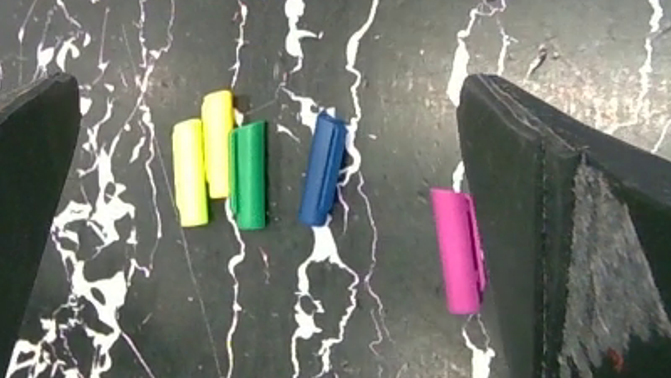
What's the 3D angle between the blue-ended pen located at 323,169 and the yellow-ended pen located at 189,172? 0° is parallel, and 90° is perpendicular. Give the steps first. Ends: upper 335,115; lower 310,225
Axis, lower to upper (right, down, forward): (0.22, -0.96, -0.17)
Other ends: upper 185,120; lower 194,226
Other axis, lower to upper: (-0.12, -0.99, -0.05)
Result: 21 degrees
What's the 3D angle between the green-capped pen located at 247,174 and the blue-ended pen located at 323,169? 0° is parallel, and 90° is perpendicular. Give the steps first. Ends: upper 246,122; lower 248,229
Axis, lower to upper (right, down, forward): (-0.03, -0.99, -0.10)
Other ends: upper 335,115; lower 310,225
Other axis, lower to upper: (0.22, -0.96, -0.17)
Result: 15 degrees
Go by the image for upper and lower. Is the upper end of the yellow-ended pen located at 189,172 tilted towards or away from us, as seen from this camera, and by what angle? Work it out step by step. Ends: upper 185,120; lower 194,226
Axis, lower to upper (right, down, forward): (-0.12, -0.99, -0.05)
Result: 0 degrees
